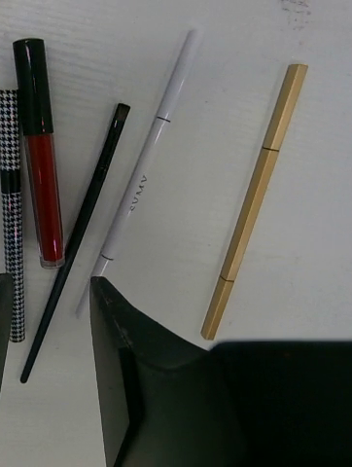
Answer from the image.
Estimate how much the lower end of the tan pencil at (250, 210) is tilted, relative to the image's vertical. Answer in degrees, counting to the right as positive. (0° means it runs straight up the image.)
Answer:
-19
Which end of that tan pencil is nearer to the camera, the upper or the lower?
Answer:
upper
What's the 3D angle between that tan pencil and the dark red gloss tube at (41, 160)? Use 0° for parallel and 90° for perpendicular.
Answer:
15 degrees
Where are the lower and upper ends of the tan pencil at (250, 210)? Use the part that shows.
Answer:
(206, 338) and (299, 64)
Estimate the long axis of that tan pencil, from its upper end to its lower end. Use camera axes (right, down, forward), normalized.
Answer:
(-0.25, 0.93, 0.26)
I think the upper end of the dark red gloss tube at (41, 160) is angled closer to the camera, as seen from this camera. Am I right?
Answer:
yes
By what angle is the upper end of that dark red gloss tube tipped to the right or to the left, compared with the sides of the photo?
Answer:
7 degrees left
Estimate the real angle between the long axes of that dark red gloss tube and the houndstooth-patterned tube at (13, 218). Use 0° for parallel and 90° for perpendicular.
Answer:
5 degrees
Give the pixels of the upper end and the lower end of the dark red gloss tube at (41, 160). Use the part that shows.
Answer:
(27, 39) and (53, 268)
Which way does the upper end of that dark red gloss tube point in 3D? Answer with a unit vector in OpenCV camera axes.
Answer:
(0.02, -0.92, -0.39)
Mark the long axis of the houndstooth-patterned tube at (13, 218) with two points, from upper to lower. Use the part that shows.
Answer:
(6, 90) and (20, 341)
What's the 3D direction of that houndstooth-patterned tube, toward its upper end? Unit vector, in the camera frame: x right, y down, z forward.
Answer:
(0.11, -0.93, -0.36)
